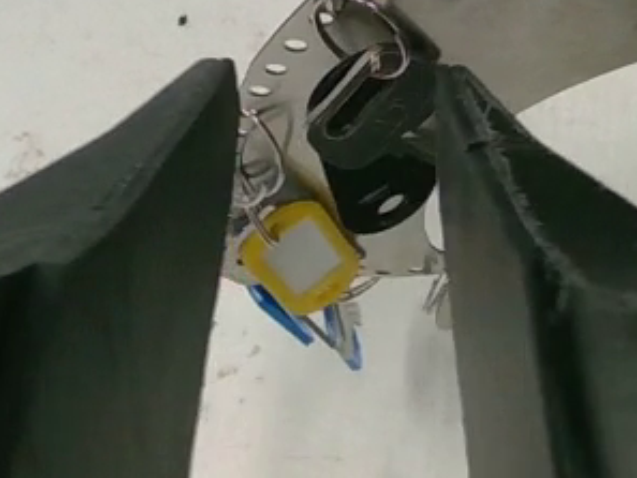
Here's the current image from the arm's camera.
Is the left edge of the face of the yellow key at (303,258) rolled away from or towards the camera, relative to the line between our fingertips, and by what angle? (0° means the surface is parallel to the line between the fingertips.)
away by 5°

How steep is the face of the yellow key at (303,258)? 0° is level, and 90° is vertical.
67°

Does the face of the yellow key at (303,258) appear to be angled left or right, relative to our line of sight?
left

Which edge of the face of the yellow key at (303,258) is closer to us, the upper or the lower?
upper

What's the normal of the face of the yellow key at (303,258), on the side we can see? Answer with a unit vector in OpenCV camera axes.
x=-0.14, y=0.69, z=-0.71

